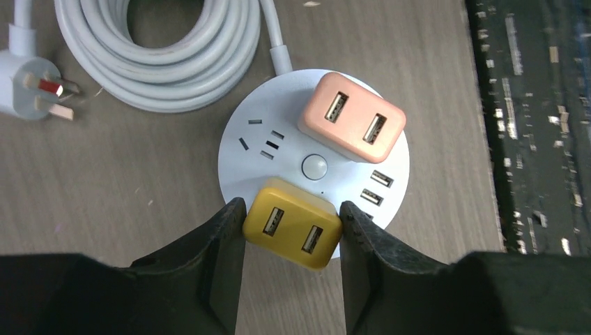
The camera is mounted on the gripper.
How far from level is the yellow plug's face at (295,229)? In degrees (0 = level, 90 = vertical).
2 degrees
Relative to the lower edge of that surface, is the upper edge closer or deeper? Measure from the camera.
closer
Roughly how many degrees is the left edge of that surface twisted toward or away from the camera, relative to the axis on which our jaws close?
toward the camera by 1 degree
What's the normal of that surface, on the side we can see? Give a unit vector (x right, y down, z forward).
x=0.02, y=0.12, z=-0.99
